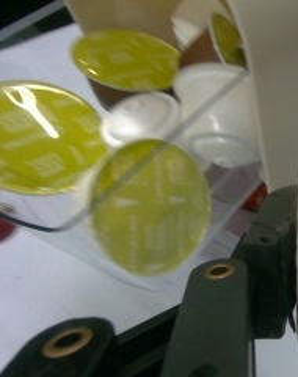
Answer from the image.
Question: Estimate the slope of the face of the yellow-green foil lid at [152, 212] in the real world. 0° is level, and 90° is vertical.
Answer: 69°

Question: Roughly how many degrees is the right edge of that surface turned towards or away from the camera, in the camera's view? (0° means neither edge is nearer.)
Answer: away by 35°

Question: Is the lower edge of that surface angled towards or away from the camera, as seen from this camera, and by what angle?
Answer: away by 6°

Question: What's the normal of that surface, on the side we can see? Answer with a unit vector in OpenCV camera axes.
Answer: (0.56, 0.04, -0.83)

